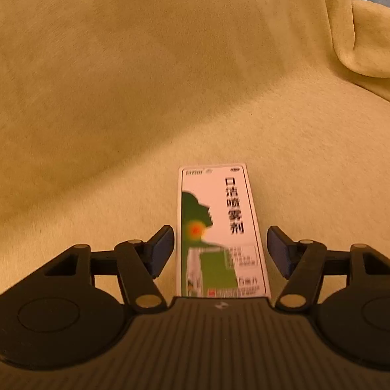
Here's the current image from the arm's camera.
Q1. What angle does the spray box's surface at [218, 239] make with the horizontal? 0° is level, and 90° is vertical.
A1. 3°.

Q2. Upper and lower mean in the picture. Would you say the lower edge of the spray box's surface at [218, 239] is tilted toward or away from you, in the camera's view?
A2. Toward.

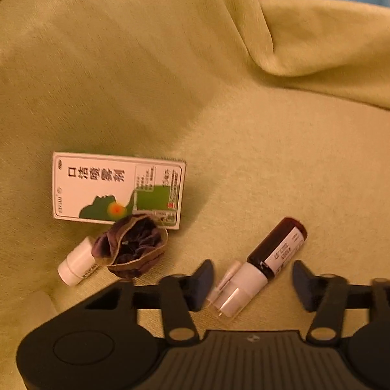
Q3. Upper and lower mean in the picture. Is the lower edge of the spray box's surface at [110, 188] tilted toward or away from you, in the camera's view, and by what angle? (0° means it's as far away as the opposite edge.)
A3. 11° away.

